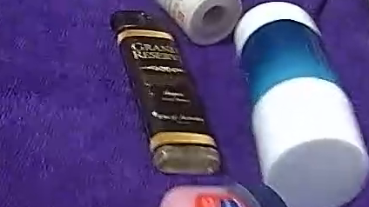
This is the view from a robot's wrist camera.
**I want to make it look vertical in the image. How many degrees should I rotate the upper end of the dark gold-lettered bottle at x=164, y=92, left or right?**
Turn it 18° right.

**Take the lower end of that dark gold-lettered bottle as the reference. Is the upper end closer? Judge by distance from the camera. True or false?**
False.

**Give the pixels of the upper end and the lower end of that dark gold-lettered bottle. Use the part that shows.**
x=134, y=6 and x=190, y=180

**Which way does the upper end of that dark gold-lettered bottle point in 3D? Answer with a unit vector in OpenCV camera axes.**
[-0.23, -0.69, 0.68]

